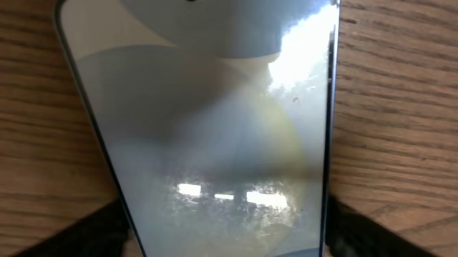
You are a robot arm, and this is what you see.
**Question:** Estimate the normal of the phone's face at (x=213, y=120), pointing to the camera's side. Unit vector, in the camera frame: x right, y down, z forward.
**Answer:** (0.00, 0.41, -0.91)

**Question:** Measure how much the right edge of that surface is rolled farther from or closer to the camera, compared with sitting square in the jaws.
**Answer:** 0°

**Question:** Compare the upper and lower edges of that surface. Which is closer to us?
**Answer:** The upper edge

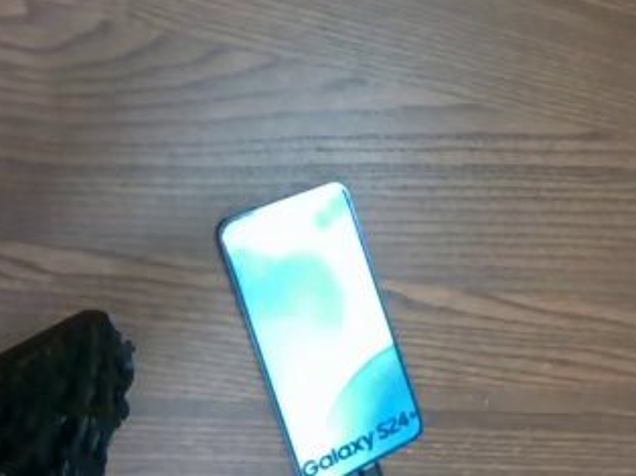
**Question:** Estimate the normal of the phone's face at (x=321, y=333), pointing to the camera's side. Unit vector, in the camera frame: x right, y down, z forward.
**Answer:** (0.20, 0.08, -0.98)

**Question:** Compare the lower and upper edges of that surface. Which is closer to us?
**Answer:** The upper edge

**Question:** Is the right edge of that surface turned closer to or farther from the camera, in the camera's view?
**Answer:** Farther from the camera

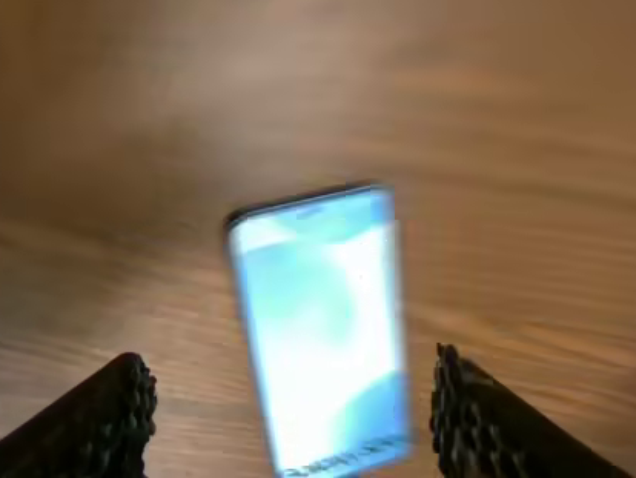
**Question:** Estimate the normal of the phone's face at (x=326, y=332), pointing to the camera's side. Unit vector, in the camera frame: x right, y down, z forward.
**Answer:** (0.28, 0.35, -0.89)

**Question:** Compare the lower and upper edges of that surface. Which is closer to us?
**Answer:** The upper edge

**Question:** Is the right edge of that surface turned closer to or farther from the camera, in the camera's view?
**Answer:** Farther from the camera

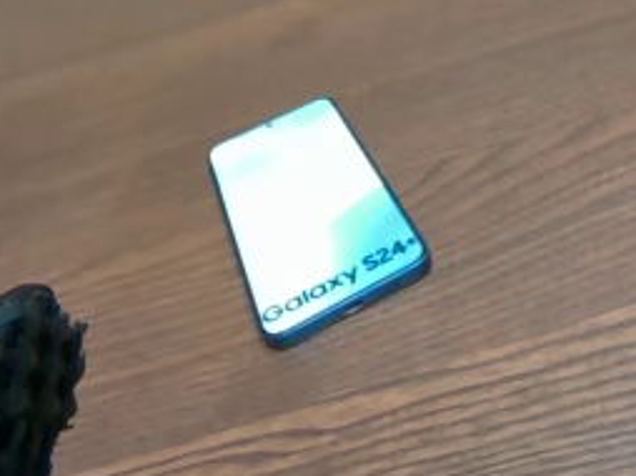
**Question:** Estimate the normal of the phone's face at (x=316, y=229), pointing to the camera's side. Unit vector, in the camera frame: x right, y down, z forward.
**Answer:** (-0.35, -0.70, -0.62)

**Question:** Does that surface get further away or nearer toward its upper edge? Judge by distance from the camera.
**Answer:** Further away

